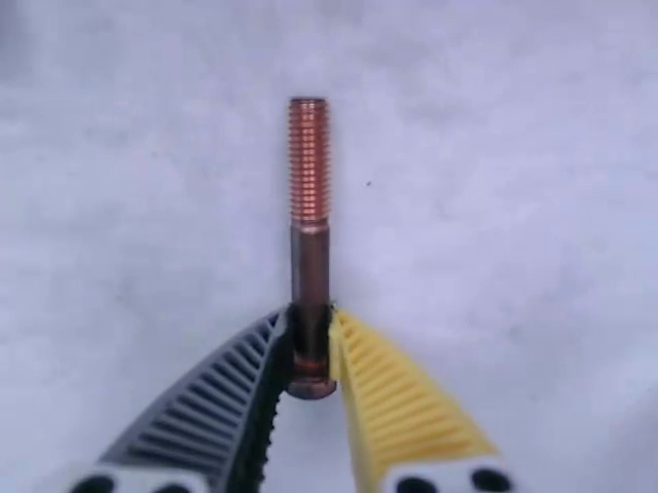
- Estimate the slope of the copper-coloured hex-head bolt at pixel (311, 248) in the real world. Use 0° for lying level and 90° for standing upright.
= 11 degrees.
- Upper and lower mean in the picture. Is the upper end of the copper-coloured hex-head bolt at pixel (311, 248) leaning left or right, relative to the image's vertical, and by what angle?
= 0 degrees.
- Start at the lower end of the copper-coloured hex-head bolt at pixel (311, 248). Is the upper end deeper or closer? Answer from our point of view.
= Closer.
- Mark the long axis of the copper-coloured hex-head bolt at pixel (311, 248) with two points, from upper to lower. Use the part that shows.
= (310, 98) and (312, 399)
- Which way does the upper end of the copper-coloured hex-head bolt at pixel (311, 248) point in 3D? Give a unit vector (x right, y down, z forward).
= (0.00, -0.98, -0.19)
